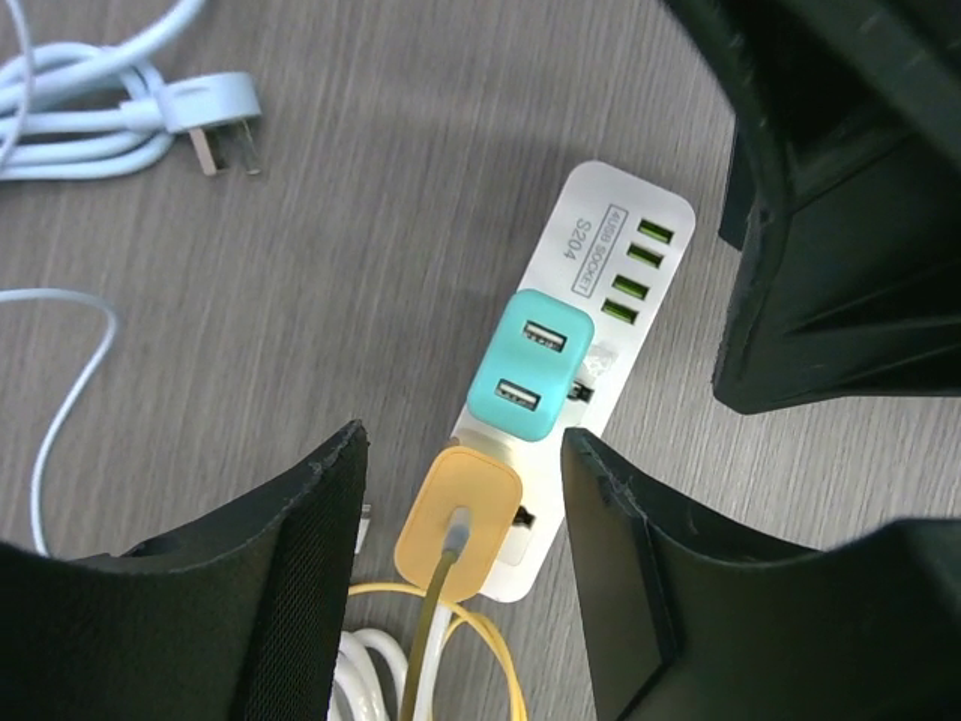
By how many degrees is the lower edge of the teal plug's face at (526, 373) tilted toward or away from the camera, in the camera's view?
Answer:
Away by 1°
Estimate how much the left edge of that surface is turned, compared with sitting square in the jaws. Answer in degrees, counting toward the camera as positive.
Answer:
-4
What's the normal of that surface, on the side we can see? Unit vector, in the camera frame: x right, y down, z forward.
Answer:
(-0.07, 0.00, -1.00)
